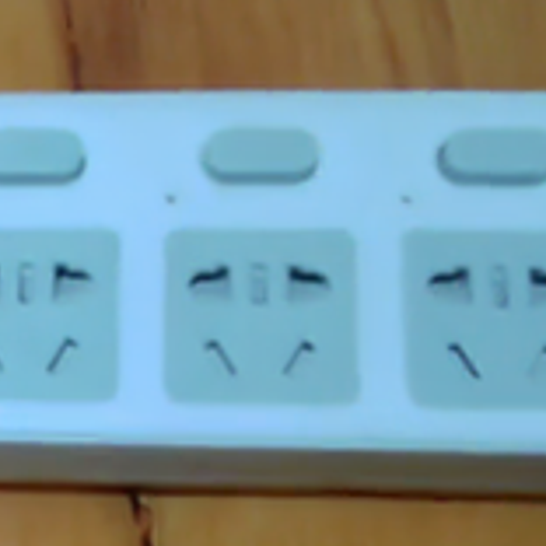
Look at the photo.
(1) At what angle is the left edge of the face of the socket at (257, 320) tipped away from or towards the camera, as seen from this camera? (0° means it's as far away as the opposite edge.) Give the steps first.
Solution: Normal (right, down, forward): (0.17, -0.36, -0.92)
Result: 10 degrees towards
